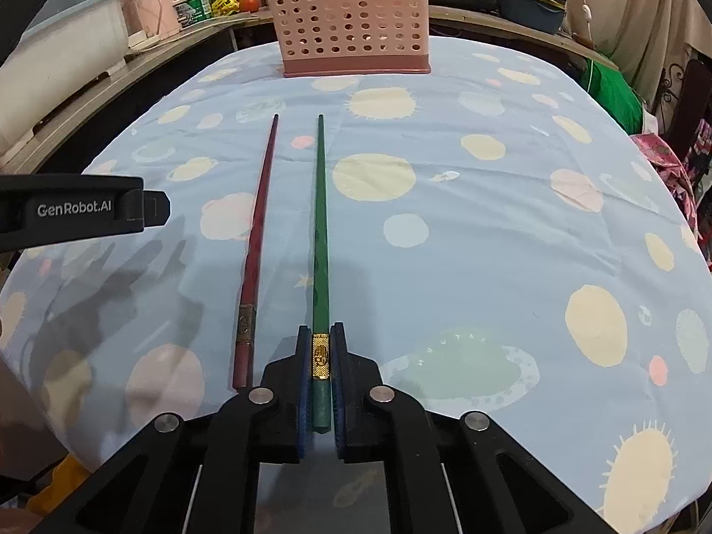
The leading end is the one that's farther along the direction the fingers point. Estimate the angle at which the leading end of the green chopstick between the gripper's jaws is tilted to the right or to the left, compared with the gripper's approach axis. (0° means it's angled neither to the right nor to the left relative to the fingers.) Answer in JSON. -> {"direction": "left", "degrees": 1}
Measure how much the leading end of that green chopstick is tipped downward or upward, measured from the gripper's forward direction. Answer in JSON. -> {"direction": "up", "degrees": 34}
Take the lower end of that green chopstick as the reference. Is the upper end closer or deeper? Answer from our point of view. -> deeper
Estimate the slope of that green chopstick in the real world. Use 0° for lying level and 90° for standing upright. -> 4°
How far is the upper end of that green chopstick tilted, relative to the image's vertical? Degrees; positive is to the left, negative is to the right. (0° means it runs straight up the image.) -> 0
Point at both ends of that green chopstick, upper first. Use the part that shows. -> [320, 114] and [321, 432]
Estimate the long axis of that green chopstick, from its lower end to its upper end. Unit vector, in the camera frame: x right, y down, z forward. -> [-0.08, -0.77, 0.64]
